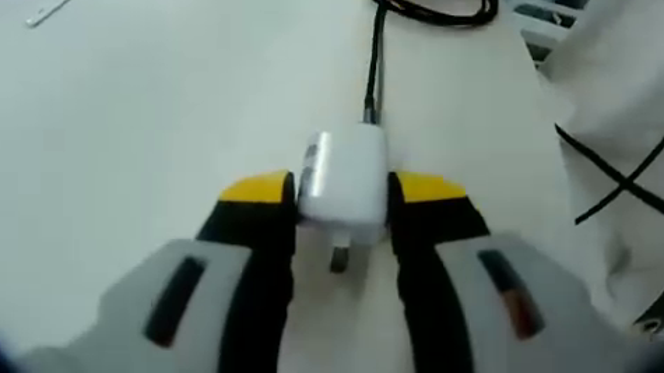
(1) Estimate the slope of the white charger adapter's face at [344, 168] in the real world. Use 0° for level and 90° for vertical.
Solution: 5°
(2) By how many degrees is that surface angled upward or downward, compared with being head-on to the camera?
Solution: 32° upward
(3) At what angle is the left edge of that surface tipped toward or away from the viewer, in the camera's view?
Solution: 3° toward the viewer
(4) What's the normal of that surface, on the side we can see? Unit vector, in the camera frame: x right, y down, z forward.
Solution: x=0.01, y=-0.48, z=-0.88
